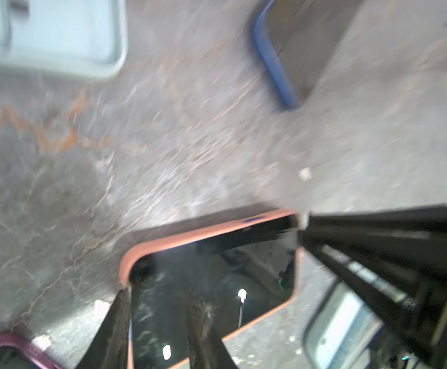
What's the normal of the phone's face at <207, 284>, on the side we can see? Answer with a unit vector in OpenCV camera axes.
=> [0.69, 0.10, -0.71]
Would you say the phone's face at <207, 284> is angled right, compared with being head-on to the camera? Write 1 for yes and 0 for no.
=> 1
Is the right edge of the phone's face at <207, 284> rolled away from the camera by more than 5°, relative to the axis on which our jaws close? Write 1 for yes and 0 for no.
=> 1
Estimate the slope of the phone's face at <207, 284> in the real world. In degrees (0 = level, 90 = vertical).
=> 1°
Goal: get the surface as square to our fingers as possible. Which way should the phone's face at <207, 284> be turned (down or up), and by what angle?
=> turn it down by 21°
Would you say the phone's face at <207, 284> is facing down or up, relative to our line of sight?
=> down
